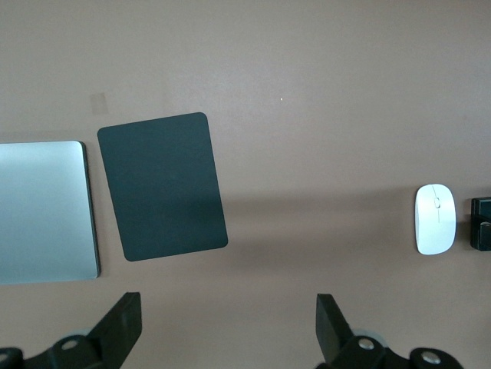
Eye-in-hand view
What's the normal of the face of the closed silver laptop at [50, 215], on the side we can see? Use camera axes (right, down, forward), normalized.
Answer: [0.03, 0.13, -0.99]
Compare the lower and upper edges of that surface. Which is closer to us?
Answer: the upper edge
